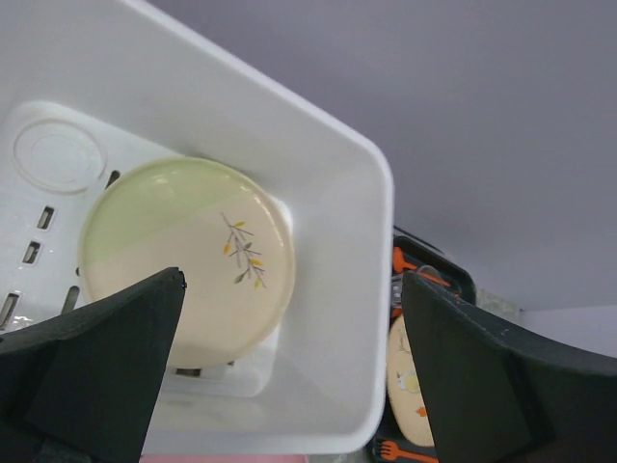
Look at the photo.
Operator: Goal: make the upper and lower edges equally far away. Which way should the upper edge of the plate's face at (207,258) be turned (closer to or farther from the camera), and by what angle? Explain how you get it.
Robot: Normal (right, down, forward): [0.51, -0.27, -0.82]
Result: turn it closer to the camera by 13°
